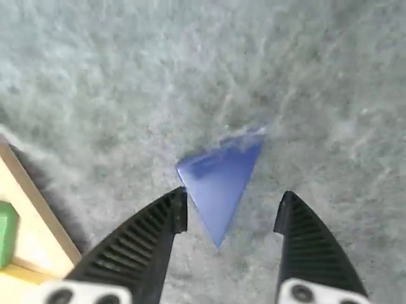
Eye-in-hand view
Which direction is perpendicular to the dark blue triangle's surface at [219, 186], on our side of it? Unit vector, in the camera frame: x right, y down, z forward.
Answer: x=0.02, y=0.07, z=-1.00
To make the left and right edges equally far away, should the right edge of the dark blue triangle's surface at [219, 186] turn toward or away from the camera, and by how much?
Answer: Turn it 5° toward the camera
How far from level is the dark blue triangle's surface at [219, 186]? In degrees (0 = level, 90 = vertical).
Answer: 13°
